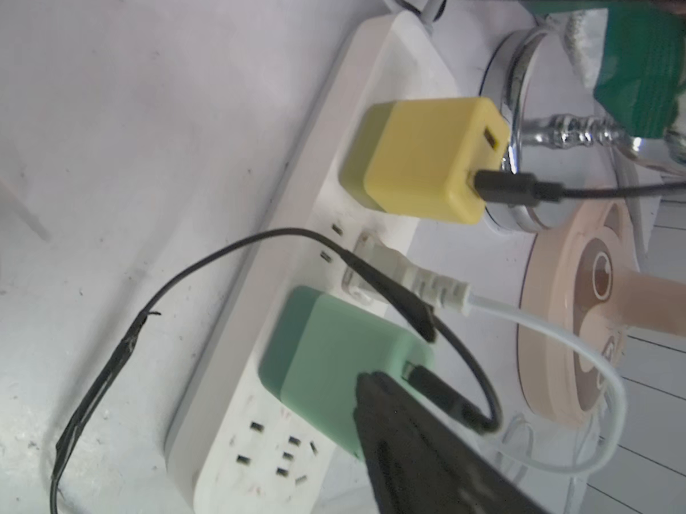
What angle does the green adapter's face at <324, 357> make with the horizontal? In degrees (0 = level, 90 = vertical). 85°
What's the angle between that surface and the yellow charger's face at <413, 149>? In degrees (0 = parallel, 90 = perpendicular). 5°
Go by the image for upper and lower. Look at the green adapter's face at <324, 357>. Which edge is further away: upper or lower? the upper edge
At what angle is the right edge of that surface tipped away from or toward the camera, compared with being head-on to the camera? 26° toward the camera
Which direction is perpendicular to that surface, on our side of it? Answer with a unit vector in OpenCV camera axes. x=-0.40, y=-0.34, z=-0.85
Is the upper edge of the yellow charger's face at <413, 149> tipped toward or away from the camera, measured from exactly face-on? away from the camera
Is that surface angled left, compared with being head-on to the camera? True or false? true
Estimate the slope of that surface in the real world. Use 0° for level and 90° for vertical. 90°
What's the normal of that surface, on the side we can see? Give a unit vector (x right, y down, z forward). x=-0.46, y=-0.37, z=-0.81
